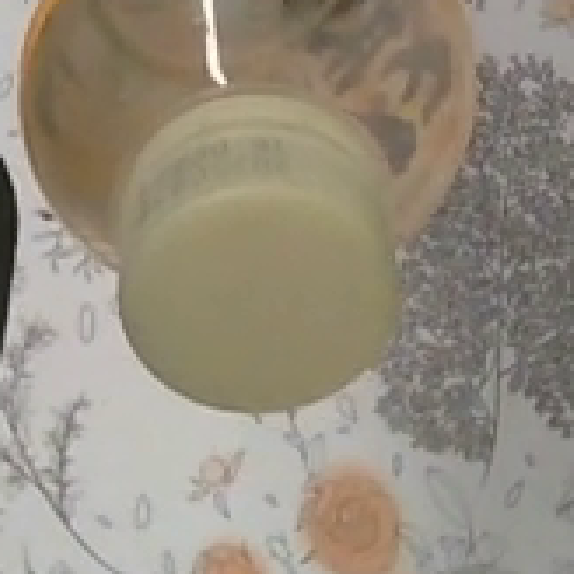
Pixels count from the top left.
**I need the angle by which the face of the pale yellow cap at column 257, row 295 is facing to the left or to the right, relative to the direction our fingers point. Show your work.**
Normal (right, down, forward): (0.04, 0.60, -0.80)
Fingers: (0.02, -0.87, 0.49)
Result: 4° to the right

